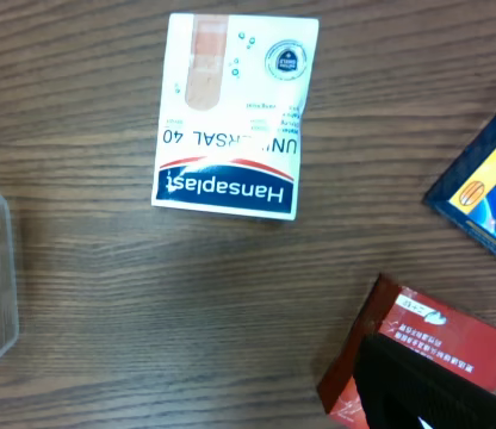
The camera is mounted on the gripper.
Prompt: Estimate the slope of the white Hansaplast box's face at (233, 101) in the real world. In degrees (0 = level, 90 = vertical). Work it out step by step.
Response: Normal (right, down, forward): [0.00, 0.02, -1.00]
Up: [0.09, 0.07, -0.99]
Result: 6 degrees

